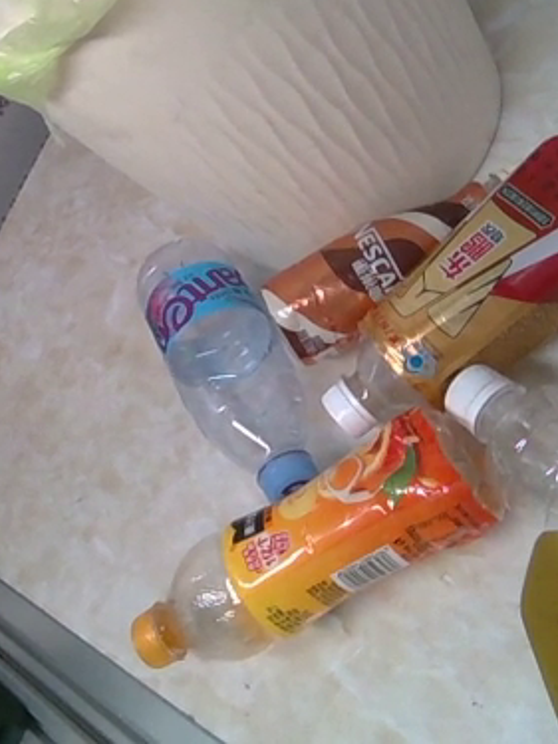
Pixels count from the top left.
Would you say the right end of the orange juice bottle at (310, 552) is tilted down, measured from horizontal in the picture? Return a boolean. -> false
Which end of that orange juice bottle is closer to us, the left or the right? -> the right end
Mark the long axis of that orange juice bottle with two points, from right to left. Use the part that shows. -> (481, 446) and (139, 657)
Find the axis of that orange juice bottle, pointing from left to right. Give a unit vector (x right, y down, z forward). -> x=0.76, y=-0.57, z=-0.32
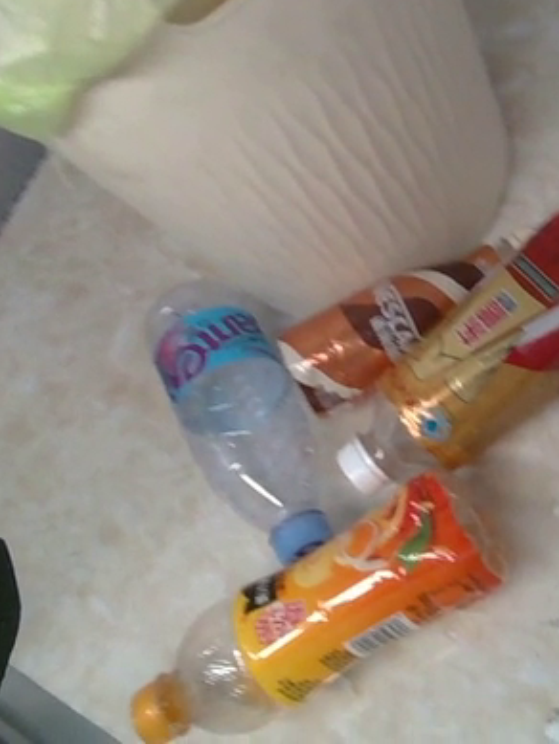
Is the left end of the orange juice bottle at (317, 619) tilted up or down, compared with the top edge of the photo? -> down
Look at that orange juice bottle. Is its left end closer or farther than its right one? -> farther
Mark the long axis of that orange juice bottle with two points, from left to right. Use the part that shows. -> (136, 727) and (479, 521)
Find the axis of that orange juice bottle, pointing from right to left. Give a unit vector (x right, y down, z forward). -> x=-0.78, y=0.54, z=0.32
